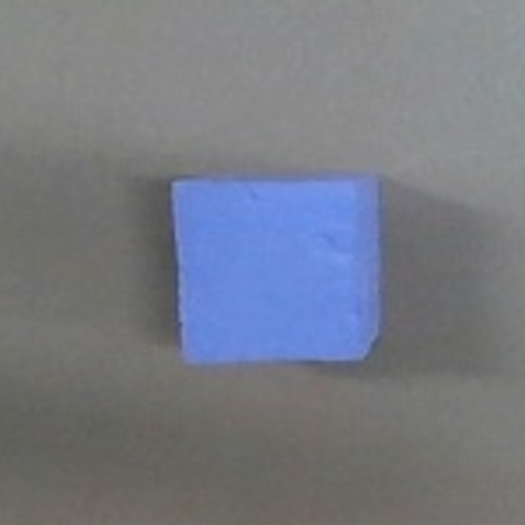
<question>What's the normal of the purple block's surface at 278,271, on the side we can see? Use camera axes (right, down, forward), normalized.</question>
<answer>[-0.15, 0.11, -0.98]</answer>
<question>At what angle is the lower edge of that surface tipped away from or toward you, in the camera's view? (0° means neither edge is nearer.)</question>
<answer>6° away</answer>
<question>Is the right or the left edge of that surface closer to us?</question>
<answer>Right</answer>
